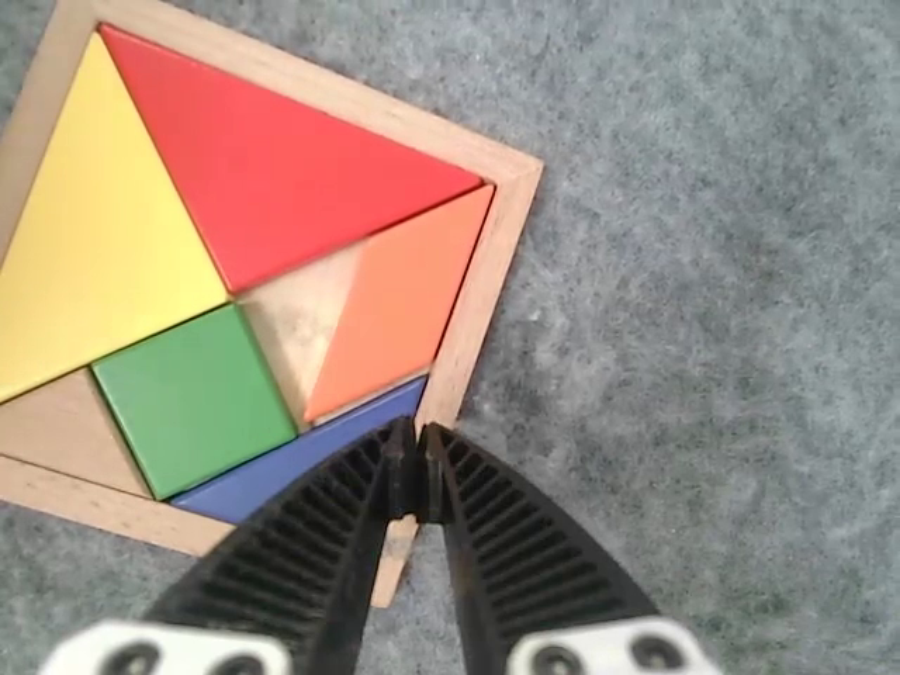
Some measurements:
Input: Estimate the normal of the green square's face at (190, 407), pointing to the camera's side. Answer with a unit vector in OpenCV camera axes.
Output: [0.13, 0.01, -0.99]
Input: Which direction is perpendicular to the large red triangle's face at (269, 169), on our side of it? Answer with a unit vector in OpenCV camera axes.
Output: [0.15, -0.01, -0.99]
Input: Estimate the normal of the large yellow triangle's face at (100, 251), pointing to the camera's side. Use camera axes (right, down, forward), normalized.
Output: [0.13, 0.00, -0.99]
